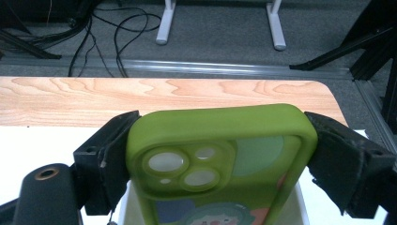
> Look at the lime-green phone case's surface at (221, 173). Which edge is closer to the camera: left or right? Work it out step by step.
Normal (right, down, forward): (0.11, 0.55, -0.83)
Result: left
